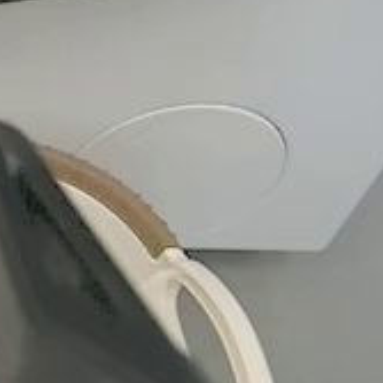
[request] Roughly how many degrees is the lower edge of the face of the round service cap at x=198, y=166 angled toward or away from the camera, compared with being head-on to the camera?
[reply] Away by 55 deg
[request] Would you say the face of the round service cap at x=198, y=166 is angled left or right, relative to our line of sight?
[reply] Right
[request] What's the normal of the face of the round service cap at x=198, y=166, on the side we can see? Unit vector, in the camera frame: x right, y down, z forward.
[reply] (0.26, 0.80, -0.54)
